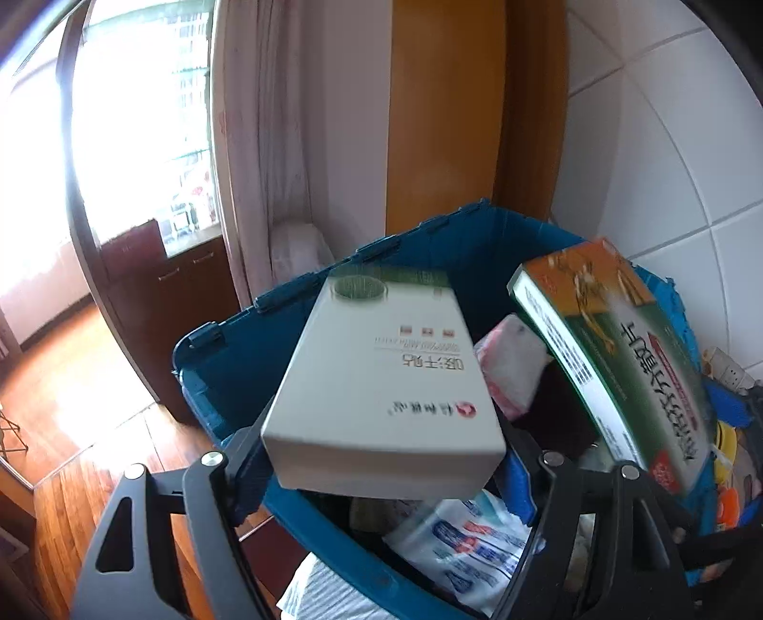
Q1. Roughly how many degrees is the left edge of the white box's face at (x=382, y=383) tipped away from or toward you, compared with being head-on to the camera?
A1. toward by 6°

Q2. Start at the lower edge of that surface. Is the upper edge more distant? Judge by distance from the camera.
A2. yes

